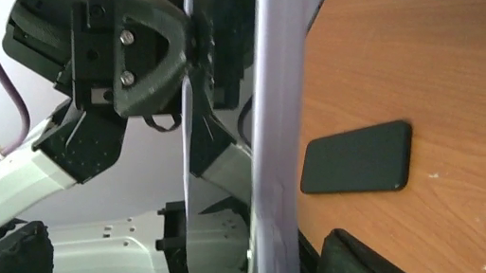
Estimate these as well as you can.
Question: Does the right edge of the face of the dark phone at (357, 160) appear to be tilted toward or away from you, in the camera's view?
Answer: toward me

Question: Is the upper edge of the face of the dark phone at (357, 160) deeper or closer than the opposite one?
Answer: deeper

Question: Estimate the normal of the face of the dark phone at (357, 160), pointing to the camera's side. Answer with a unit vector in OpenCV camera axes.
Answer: (-0.84, -0.34, -0.41)

